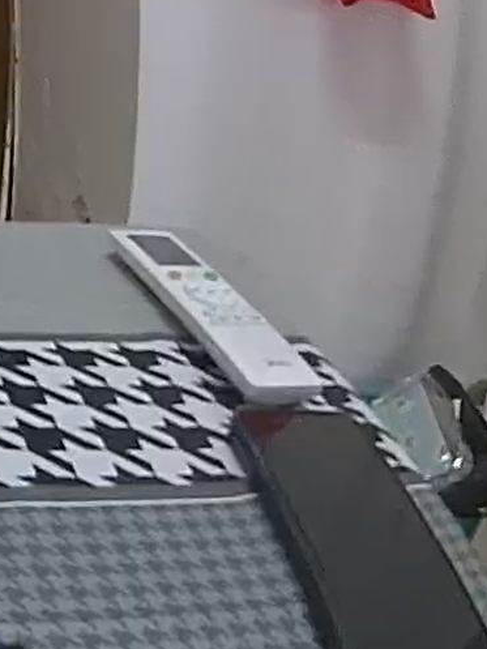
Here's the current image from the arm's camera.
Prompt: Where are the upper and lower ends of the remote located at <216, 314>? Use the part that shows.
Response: <120, 223> and <305, 410>

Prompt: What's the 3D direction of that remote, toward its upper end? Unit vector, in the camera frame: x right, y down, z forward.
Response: [-0.52, -0.46, 0.72]

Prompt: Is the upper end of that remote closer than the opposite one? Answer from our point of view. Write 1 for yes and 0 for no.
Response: 0

